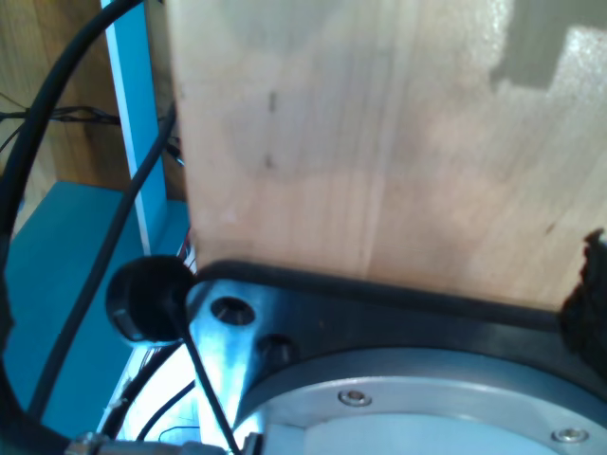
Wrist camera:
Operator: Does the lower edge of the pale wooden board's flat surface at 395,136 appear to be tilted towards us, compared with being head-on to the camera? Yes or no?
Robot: No
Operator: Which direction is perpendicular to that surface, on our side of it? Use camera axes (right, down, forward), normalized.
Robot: (-0.16, 0.67, -0.73)
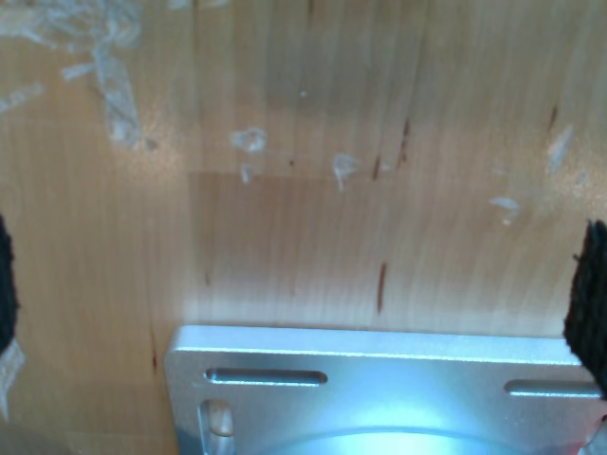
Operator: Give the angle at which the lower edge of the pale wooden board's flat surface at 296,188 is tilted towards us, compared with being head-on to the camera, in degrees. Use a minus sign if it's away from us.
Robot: -32
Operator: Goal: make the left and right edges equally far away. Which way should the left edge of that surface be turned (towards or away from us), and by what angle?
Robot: Turn it 4 deg towards us
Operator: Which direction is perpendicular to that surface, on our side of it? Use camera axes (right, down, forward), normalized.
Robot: (-0.04, 0.58, -0.81)
